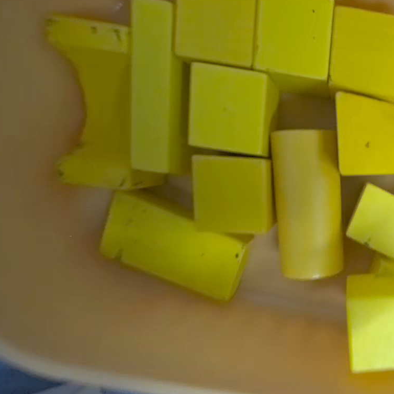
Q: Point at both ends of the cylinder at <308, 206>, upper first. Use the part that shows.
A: <301, 129> and <316, 279>
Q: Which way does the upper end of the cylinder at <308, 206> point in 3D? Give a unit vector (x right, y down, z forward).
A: x=-0.13, y=-0.99, z=-0.04
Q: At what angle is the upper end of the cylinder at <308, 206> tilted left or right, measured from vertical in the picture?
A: Left by 6 degrees.
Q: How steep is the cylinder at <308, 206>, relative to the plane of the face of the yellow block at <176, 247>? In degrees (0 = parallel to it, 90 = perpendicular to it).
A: 2 degrees.
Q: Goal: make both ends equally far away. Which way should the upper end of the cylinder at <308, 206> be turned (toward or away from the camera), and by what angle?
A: Turn it away from the camera by 5 degrees.
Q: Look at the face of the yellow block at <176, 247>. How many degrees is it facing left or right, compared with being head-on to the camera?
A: Left by 25 degrees.
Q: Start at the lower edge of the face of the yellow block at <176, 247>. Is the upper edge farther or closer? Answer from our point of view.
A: Closer.
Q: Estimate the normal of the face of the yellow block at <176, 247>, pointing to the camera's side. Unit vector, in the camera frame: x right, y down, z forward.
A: x=-0.38, y=0.11, z=-0.92
